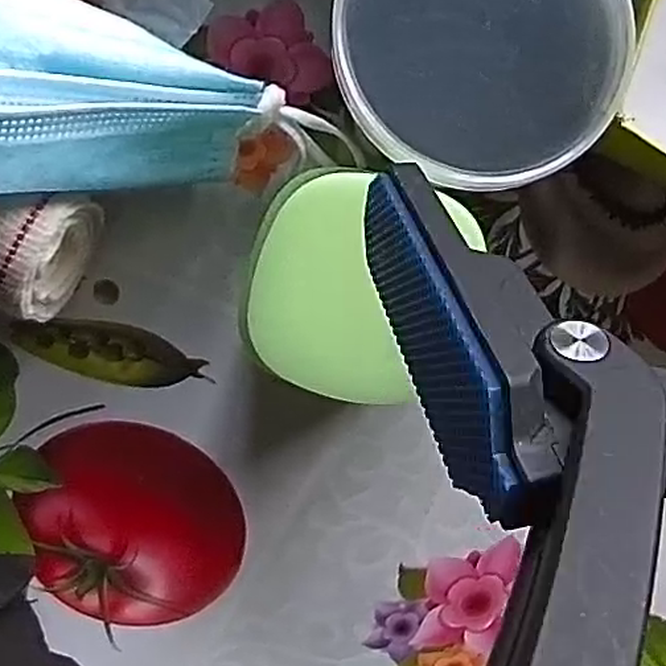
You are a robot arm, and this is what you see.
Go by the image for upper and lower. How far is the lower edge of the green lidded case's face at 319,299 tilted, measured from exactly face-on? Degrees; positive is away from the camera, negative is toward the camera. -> 3
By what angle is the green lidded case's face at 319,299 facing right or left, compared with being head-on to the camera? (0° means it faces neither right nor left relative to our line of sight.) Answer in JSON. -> {"direction": "left", "degrees": 1}
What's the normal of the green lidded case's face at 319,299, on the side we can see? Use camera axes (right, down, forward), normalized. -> [0.00, 0.09, -1.00]
